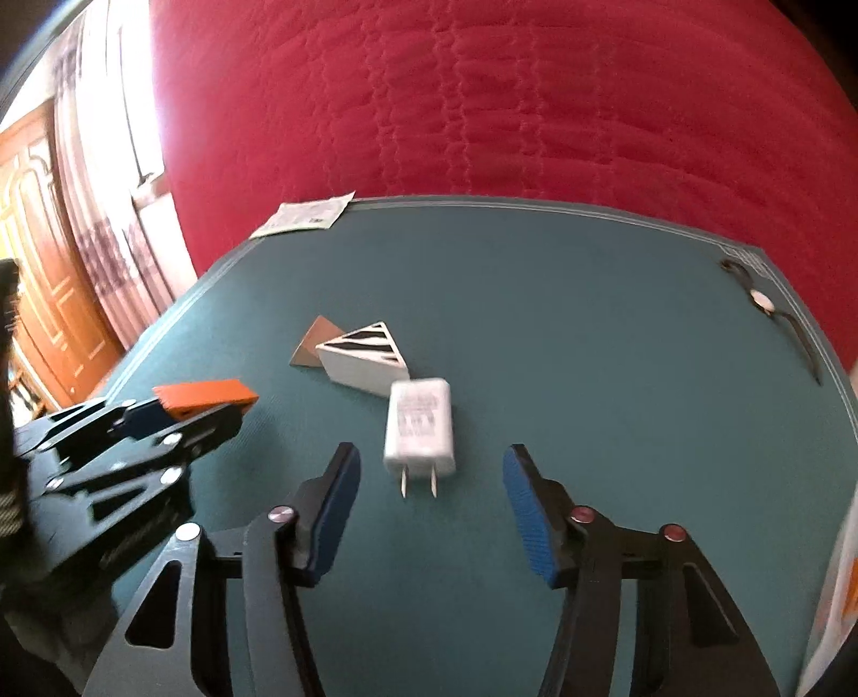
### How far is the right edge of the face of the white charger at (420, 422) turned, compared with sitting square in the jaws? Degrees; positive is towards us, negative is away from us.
5

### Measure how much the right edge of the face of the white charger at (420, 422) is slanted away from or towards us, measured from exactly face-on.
8 degrees towards us

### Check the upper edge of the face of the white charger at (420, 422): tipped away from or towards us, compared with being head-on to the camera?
away from us

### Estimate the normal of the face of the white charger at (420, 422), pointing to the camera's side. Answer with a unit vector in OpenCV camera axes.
[-0.09, -0.72, -0.69]

